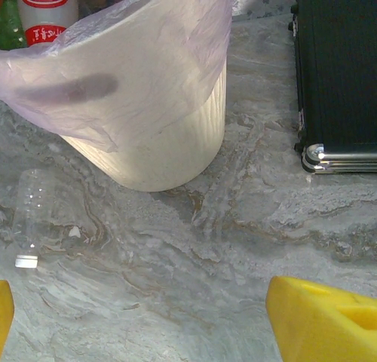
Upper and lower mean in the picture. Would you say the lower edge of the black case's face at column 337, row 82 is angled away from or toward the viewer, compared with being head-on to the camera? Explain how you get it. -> Normal (right, down, forward): [-0.16, -0.39, -0.91]
Result: Toward the viewer.
